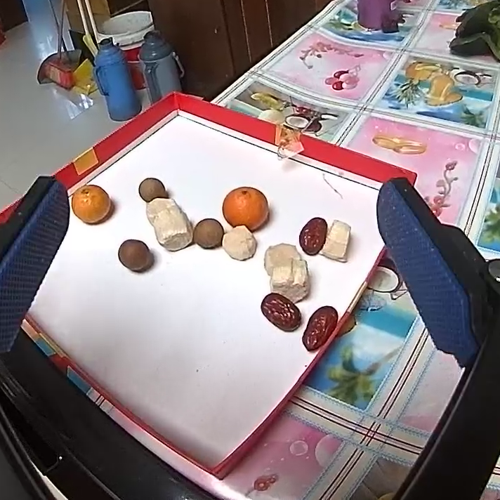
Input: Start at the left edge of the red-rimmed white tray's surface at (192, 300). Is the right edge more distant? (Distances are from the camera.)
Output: No.
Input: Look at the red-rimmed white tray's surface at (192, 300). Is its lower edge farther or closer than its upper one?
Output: Closer.
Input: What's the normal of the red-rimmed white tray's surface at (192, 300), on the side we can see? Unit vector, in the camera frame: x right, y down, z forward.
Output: [-0.07, -0.60, -0.80]
